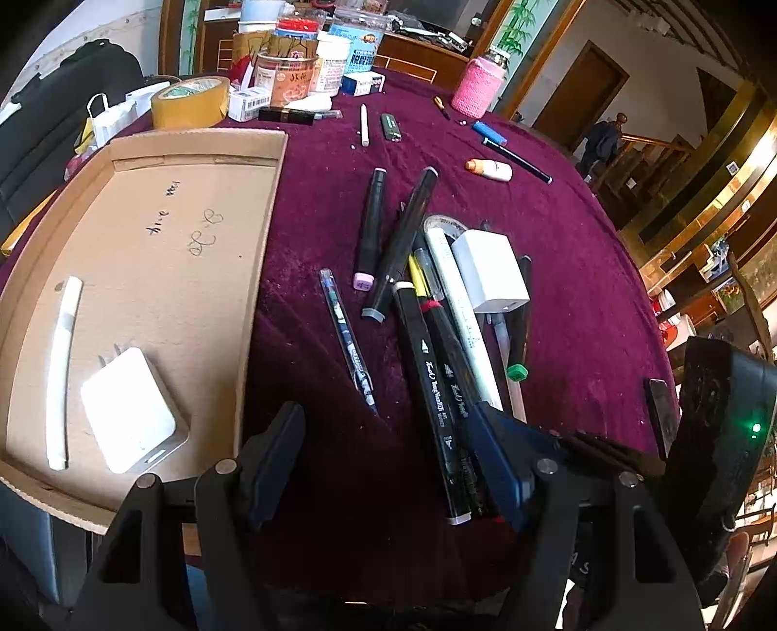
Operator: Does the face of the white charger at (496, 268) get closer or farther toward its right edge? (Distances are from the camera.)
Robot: farther
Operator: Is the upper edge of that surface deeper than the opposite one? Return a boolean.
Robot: true
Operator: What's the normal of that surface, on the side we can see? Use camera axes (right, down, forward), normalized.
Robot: [0.34, -0.35, -0.87]
